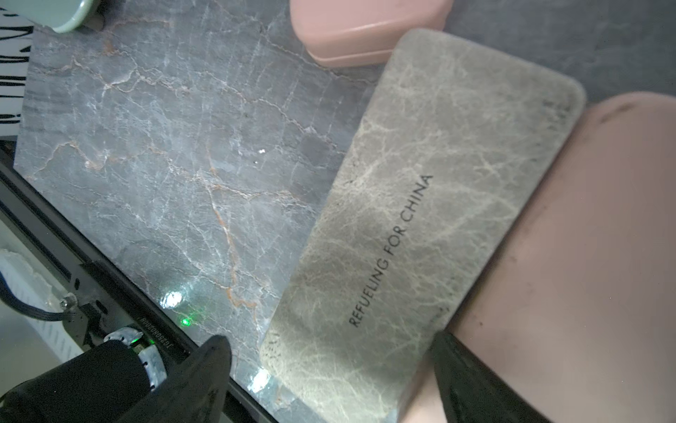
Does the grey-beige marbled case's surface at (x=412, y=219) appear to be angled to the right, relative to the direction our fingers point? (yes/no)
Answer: No
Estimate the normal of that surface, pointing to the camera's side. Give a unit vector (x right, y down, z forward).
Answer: (-0.28, 0.08, -0.96)
